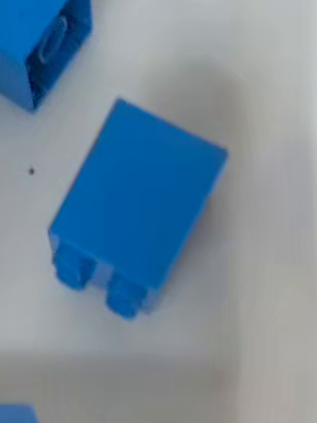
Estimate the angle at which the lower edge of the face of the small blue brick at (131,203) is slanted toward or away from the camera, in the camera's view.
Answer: Toward by 18 degrees.
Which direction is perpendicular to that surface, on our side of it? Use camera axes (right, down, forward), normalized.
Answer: (0.07, -0.30, -0.95)
